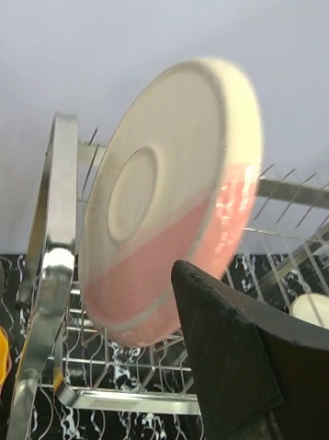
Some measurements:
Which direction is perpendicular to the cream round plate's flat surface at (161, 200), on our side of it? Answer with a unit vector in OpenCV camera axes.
x=-0.83, y=-0.25, z=-0.51

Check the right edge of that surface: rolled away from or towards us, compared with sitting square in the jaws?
Towards.

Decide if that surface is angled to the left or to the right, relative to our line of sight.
Left.

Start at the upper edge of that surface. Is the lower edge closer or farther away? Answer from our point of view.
Closer.

